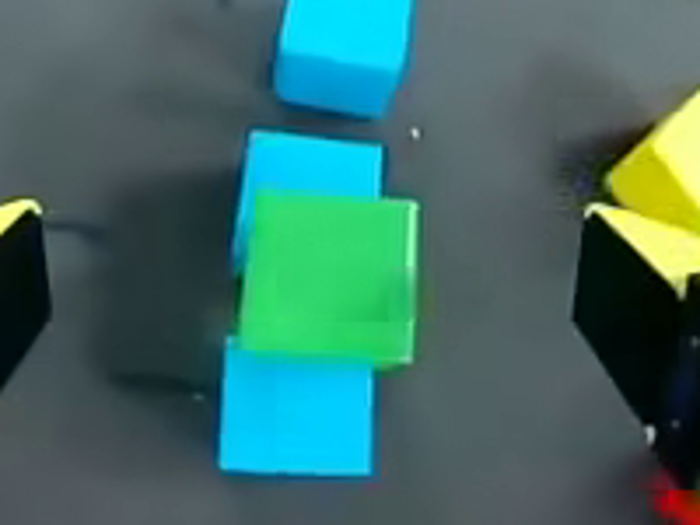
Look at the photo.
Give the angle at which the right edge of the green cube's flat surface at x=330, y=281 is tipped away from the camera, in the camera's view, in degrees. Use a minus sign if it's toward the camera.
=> 7
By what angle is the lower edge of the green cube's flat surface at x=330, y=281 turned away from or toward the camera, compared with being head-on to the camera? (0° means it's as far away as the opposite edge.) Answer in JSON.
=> {"direction": "toward", "degrees": 9}
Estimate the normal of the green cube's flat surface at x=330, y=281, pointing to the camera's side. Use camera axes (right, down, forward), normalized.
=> [0.14, -0.18, -0.97]
